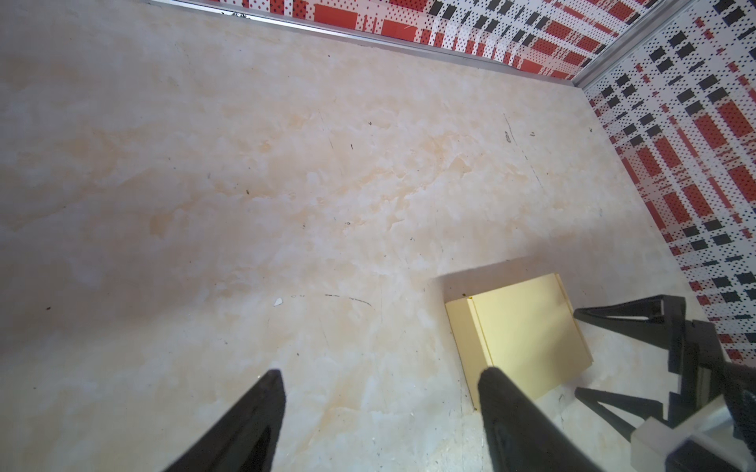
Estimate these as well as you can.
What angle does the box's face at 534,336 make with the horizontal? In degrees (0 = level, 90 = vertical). 1 degree
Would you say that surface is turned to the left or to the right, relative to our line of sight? To the right
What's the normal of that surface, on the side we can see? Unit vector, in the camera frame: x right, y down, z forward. [0.36, -0.33, -0.87]
